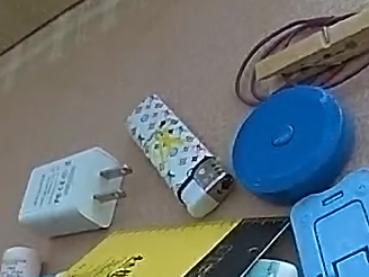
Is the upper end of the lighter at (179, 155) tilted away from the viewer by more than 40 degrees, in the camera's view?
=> Yep
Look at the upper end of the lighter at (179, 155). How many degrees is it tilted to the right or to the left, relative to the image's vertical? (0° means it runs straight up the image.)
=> To the left by 38 degrees
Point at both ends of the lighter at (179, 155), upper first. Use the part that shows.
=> (138, 104) and (220, 207)
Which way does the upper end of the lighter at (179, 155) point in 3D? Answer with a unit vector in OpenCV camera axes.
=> [-0.40, -0.49, 0.78]
